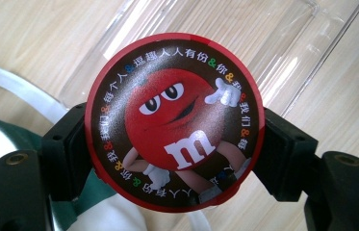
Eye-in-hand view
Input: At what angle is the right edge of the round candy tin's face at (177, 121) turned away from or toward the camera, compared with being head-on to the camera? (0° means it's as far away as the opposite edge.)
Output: 6° away from the camera
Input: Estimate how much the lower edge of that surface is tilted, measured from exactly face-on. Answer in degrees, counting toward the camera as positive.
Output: -6
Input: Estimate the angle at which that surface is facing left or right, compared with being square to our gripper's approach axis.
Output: 0°
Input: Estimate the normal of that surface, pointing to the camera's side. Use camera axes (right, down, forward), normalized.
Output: x=0.11, y=0.07, z=-0.99
